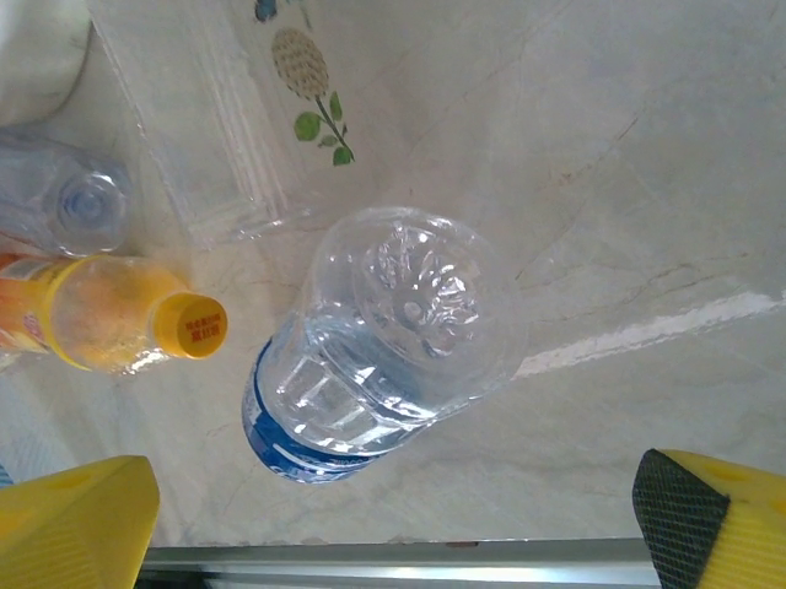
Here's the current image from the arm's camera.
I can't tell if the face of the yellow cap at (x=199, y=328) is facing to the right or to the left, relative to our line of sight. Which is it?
Right
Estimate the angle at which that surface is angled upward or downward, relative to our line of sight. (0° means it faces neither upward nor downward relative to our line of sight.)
Down by 6 degrees
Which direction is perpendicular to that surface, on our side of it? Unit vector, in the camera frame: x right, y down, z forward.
x=0.83, y=0.04, z=-0.56
